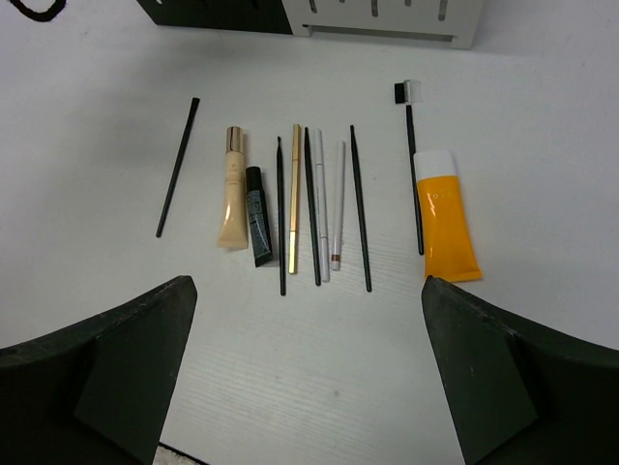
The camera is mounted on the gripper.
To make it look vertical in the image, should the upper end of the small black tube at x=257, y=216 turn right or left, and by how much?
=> turn it right by 8°
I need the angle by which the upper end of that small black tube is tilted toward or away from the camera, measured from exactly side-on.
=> away from the camera by 20°
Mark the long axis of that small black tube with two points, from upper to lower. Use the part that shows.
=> x=251, y=166 and x=264, y=265
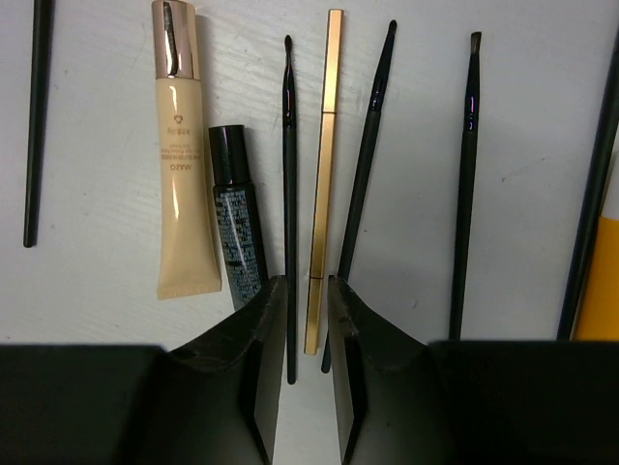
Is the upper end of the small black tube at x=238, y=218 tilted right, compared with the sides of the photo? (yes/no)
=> no
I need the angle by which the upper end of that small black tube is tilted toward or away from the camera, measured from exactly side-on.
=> toward the camera by 8°
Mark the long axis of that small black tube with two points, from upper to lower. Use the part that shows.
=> x=225, y=126 and x=251, y=307
